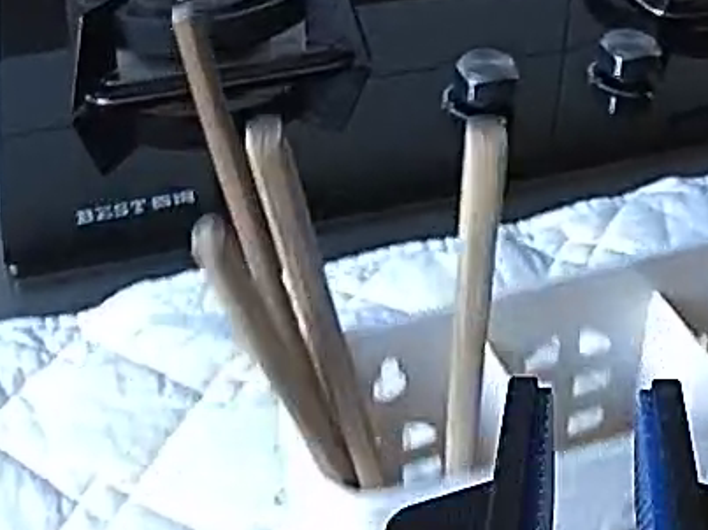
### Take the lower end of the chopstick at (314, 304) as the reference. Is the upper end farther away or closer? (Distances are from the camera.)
Closer

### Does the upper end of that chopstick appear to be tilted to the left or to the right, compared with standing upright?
Left

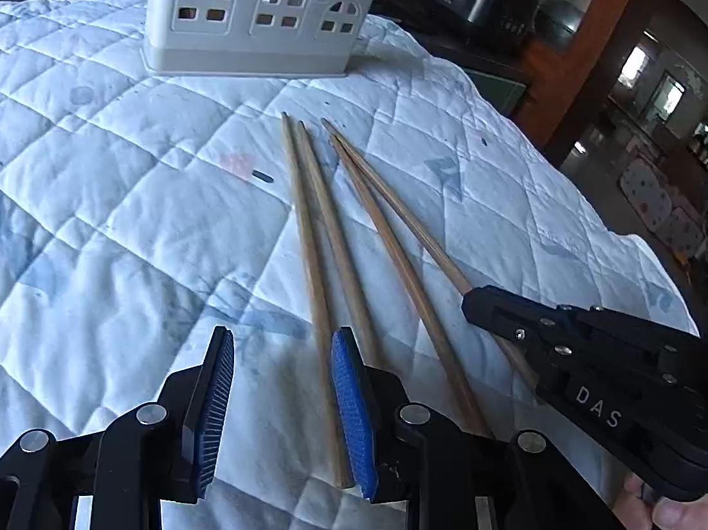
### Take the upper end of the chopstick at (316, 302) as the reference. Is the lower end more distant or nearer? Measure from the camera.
Nearer

